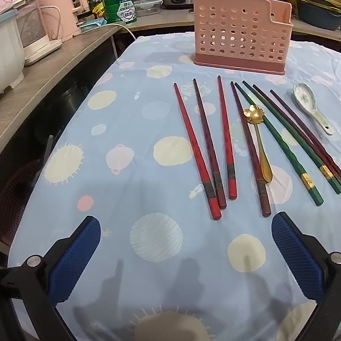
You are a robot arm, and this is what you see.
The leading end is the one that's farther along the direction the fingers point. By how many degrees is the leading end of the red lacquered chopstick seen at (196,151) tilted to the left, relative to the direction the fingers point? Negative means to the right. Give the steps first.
Ends: upper (174,83); lower (218,219)
Axis, lower to upper (right, down, forward): [-0.15, -0.77, 0.62]
Fingers: [0.05, -0.34, 0.94]
Result: 12
